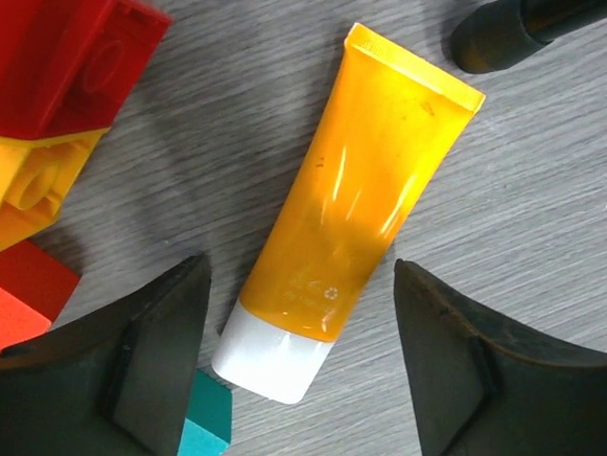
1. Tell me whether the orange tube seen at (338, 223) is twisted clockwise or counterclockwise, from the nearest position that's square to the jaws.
CW.
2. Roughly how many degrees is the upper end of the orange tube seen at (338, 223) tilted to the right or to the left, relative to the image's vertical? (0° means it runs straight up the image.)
Right by 28°.
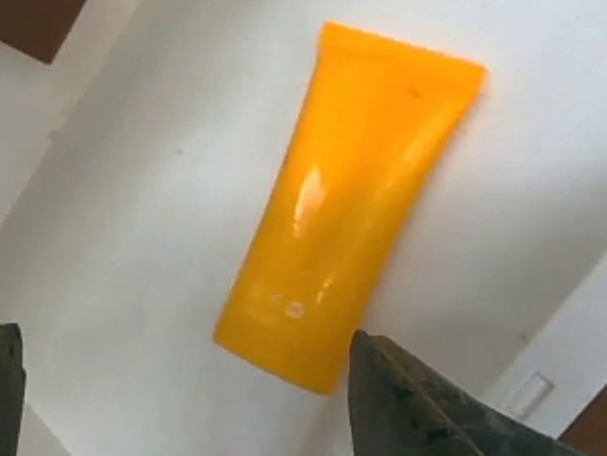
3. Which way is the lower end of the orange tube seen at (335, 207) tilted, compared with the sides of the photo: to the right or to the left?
Left.
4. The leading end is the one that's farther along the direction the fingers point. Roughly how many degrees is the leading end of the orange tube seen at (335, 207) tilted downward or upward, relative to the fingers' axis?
Up by 39°.
